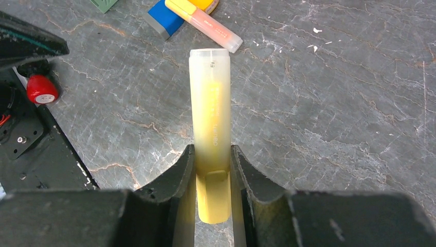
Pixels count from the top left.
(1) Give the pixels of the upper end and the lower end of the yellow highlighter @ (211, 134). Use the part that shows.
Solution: (207, 48) and (215, 223)
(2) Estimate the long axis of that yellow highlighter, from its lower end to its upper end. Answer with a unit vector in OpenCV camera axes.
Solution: [-0.03, -0.96, -0.29]
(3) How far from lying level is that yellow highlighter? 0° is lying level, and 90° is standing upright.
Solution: 29 degrees
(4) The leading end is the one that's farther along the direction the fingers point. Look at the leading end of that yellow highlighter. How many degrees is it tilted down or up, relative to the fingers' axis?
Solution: up by 56 degrees
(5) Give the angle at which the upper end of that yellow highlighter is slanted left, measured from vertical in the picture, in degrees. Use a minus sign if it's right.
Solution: 3
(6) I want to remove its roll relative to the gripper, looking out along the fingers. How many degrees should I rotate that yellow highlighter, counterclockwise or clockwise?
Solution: turn it clockwise by 2 degrees
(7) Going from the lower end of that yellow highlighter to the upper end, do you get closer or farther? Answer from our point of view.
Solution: closer
